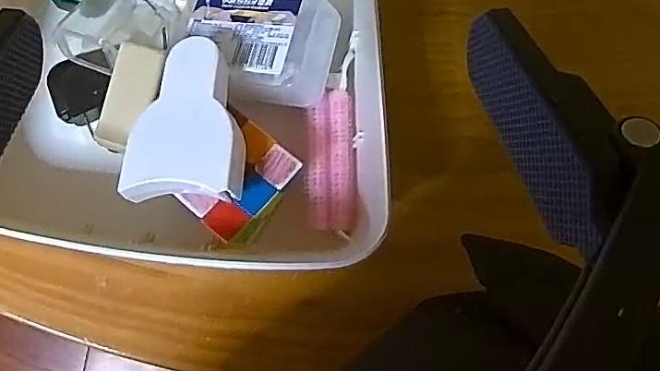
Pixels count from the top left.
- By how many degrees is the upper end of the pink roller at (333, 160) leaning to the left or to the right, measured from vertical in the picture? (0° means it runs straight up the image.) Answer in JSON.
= {"direction": "none", "degrees": 0}
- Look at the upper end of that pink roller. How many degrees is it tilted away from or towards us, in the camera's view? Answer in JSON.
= {"direction": "away", "degrees": 3}
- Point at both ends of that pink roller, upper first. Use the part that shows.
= (332, 86) and (332, 234)
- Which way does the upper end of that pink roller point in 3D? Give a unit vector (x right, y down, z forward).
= x=-0.02, y=-1.00, z=0.00
